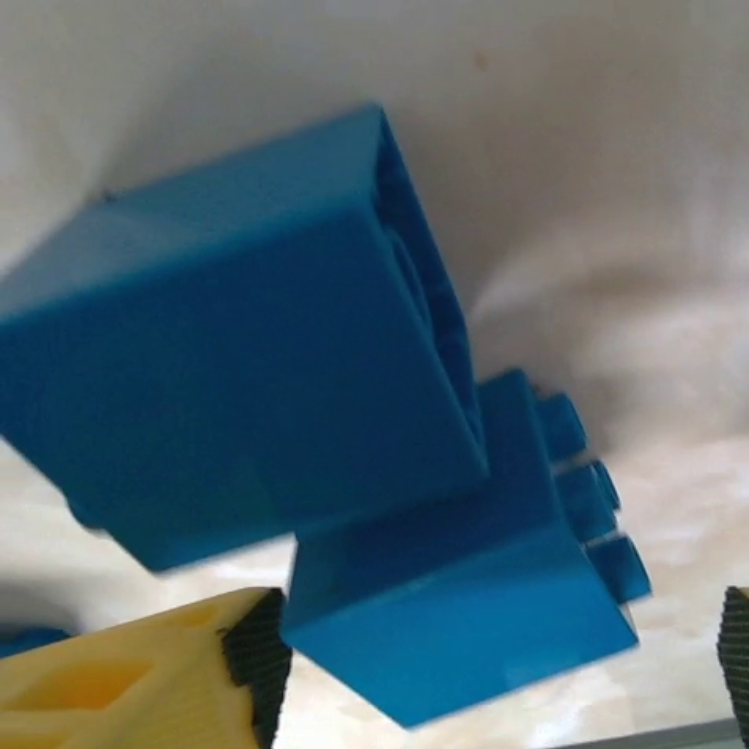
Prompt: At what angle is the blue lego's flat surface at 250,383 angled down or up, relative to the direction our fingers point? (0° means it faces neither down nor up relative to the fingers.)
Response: down by 10°

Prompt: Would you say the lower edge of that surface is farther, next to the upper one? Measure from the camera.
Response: yes

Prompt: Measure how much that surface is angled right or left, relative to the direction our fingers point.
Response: right by 8°

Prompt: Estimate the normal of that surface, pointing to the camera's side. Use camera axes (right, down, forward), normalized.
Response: [-0.03, 0.57, -0.82]

